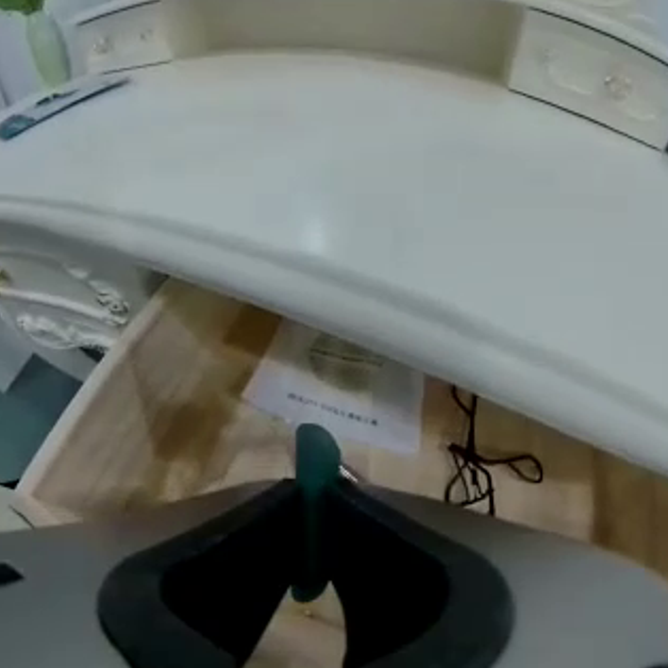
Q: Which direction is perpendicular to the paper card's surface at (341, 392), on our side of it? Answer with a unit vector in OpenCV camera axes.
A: x=-0.01, y=-0.50, z=-0.87
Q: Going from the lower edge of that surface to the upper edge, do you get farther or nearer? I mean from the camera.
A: Farther
